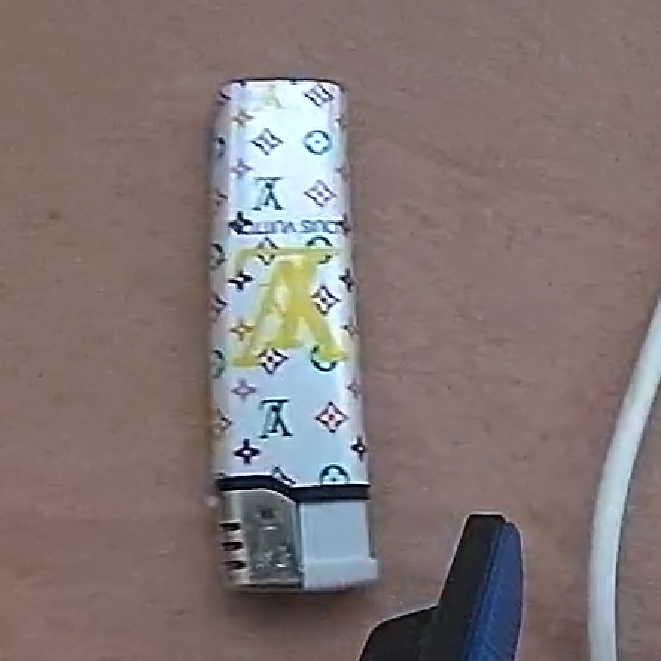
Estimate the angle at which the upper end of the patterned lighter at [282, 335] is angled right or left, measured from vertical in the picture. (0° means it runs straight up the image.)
2° left
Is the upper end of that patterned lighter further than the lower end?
yes
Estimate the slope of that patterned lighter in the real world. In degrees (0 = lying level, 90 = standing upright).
1°
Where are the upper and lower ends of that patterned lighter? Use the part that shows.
[284, 79] and [297, 591]
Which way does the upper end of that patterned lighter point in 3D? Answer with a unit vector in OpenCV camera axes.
(-0.04, -0.96, 0.27)
